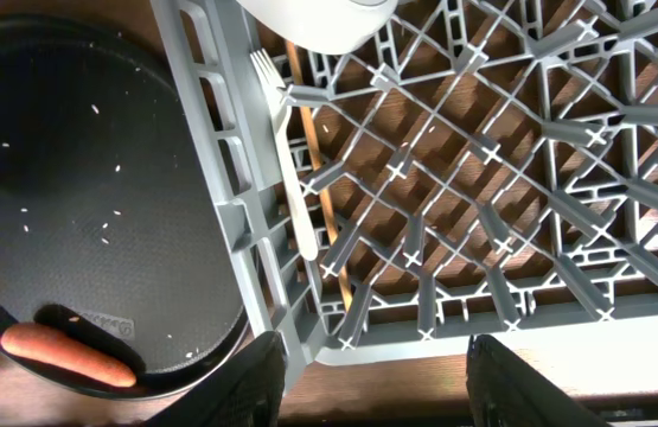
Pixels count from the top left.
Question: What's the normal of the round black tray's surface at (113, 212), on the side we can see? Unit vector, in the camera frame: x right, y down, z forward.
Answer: [-0.25, 0.28, -0.93]

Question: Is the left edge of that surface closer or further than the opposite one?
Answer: further

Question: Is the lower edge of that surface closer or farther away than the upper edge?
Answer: farther away

